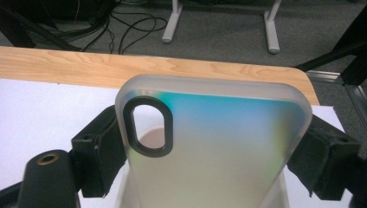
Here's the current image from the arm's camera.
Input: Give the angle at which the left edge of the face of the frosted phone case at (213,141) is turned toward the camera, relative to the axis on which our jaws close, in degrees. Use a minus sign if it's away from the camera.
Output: -3
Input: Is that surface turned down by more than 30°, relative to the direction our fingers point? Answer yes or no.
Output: No
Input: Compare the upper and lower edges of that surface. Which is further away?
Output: The lower edge
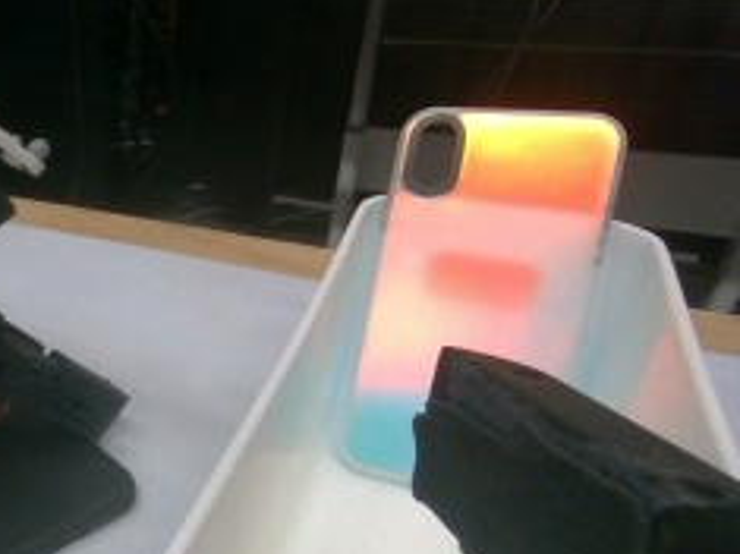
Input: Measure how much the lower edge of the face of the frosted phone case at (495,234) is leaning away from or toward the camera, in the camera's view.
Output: 6° toward the camera
